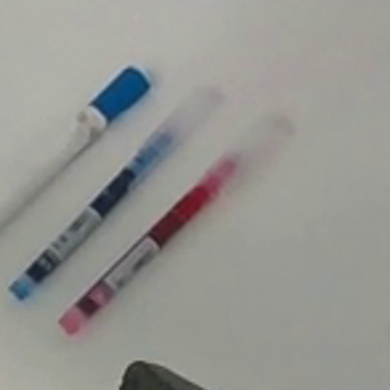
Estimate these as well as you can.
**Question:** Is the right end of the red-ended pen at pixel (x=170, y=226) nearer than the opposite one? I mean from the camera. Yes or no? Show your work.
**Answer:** Ends: right (x=283, y=116); left (x=63, y=329)
Axis, left to right (right, down, forward): [0.65, -0.66, 0.38]
Result: no

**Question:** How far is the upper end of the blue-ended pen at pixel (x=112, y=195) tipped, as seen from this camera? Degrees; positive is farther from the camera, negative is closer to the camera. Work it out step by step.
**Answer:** Ends: upper (x=214, y=87); lower (x=15, y=297)
Axis, lower to upper (right, down, forward): [0.60, -0.68, 0.41]
Result: 22

